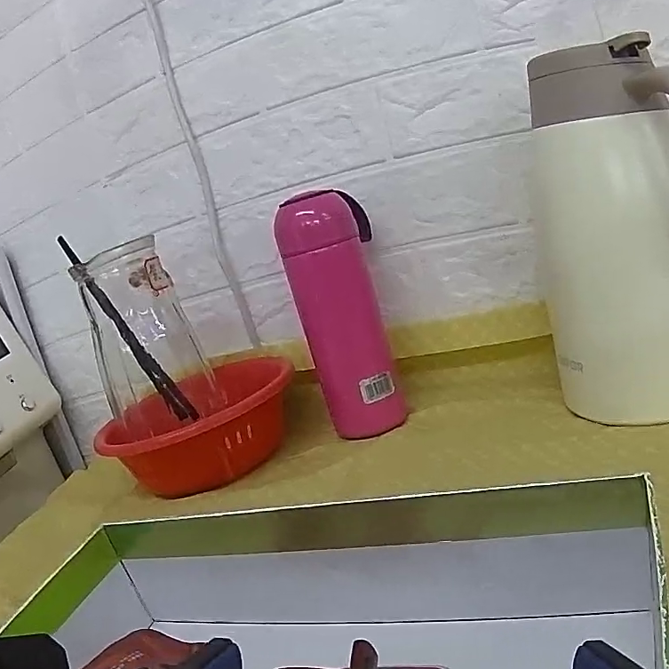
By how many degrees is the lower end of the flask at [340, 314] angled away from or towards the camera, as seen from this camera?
Away from the camera by 7 degrees
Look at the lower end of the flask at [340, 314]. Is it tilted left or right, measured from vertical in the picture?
Right
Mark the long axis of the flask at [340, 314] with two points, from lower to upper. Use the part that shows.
[371, 438] and [309, 190]
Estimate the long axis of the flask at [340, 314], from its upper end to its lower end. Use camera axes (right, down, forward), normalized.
(0.25, 0.96, 0.14)
